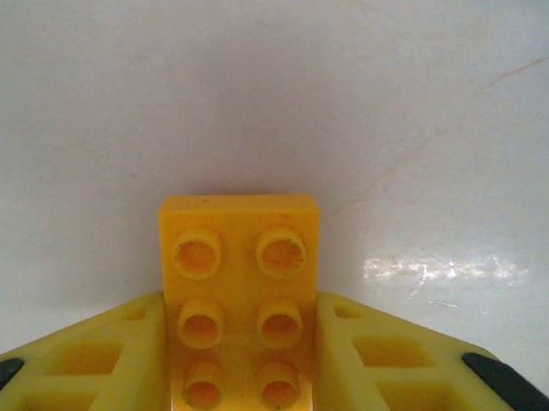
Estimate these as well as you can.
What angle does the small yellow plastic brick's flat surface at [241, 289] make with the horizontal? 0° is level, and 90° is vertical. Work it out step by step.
Normal (right, down, forward): x=0.10, y=0.29, z=-0.95
Up: x=0.04, y=0.33, z=-0.94
Result: 4 deg

